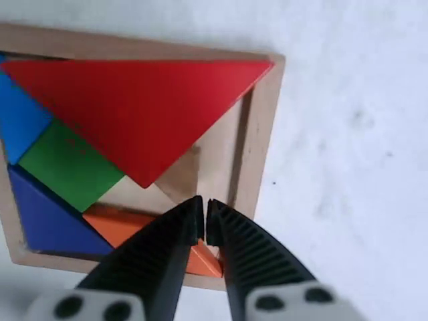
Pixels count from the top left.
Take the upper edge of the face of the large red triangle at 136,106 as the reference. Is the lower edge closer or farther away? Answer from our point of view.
farther away
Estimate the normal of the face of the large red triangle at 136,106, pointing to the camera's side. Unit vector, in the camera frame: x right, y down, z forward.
x=-0.06, y=0.40, z=-0.91
